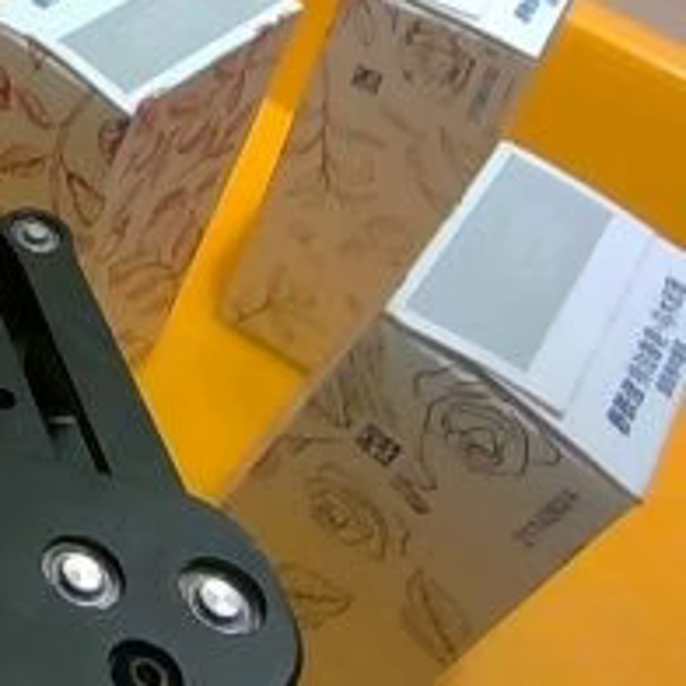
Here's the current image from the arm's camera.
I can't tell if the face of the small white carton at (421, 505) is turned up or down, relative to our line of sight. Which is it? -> down
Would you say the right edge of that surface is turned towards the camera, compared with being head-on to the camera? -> yes
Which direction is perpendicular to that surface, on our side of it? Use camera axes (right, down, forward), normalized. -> [-0.40, 0.48, -0.78]
